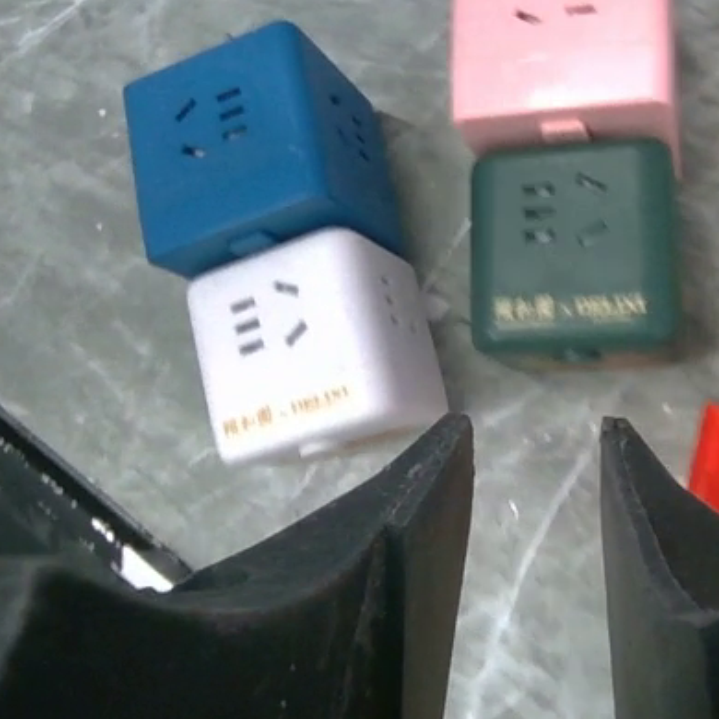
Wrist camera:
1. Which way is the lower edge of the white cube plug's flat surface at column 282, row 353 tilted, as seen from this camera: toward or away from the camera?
Toward the camera.
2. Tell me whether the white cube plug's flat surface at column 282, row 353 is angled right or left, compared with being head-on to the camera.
Left.
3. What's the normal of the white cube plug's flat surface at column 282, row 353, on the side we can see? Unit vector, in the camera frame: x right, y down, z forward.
x=-0.42, y=-0.12, z=-0.90
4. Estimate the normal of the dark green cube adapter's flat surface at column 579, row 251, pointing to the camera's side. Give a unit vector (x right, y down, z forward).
x=-0.40, y=-0.12, z=-0.91
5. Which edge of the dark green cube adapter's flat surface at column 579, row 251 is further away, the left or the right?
The left edge.
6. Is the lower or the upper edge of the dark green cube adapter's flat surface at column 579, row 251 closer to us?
The lower edge.
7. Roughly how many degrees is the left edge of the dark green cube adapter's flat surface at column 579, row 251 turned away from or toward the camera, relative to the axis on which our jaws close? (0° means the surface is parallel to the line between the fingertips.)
9° away from the camera.
